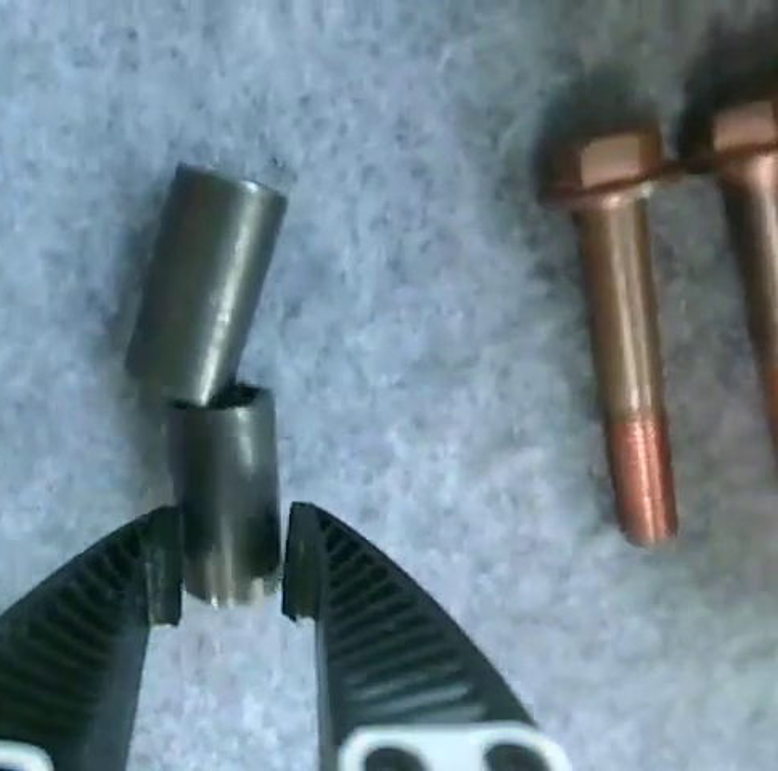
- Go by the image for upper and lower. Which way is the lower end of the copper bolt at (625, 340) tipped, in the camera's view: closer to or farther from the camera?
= Farther
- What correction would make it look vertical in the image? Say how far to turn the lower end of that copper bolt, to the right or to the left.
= Turn it 7 degrees left
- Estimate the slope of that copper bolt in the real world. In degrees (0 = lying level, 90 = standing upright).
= 1 degree
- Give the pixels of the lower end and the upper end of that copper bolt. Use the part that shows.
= (650, 545) and (600, 137)
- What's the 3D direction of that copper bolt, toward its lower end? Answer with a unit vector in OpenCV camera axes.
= (0.20, 0.92, 0.33)
